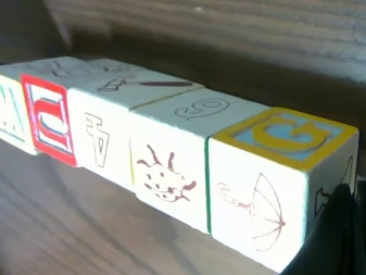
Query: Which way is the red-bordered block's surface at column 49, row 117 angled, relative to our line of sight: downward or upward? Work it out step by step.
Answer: Normal (right, down, forward): [-0.76, 0.32, -0.56]
Result: down
